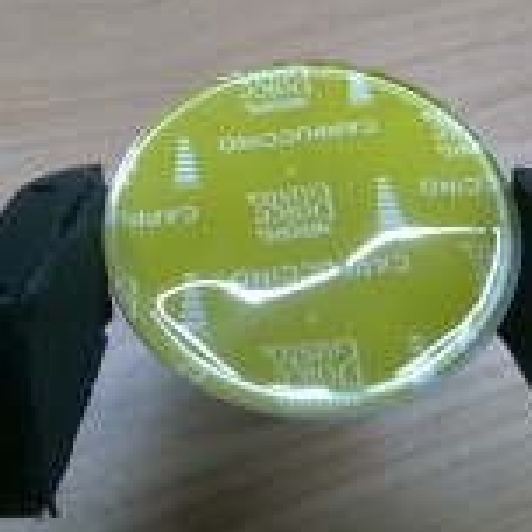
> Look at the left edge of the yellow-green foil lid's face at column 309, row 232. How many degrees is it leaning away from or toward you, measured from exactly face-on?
1 degree away
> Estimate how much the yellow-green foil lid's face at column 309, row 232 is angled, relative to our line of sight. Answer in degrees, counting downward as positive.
-24
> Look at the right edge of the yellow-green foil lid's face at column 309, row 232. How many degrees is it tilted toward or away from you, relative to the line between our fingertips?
6 degrees toward
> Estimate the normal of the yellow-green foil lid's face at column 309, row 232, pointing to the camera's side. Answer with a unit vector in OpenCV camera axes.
[-0.06, -0.37, -0.93]
